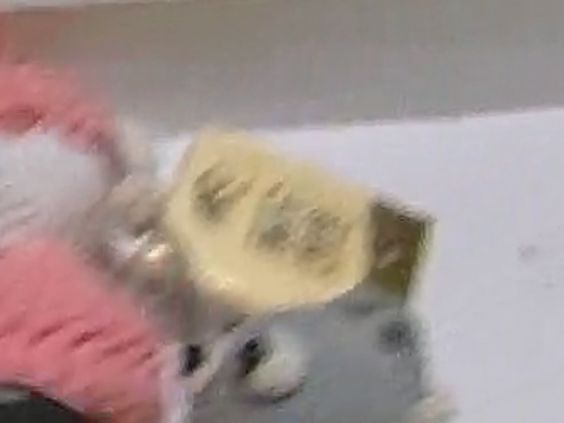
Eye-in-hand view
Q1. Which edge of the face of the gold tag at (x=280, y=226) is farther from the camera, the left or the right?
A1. right

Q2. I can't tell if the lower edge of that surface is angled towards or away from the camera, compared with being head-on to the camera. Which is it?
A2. towards

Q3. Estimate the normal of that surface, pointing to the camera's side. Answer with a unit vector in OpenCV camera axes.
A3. [0.28, -0.66, -0.70]

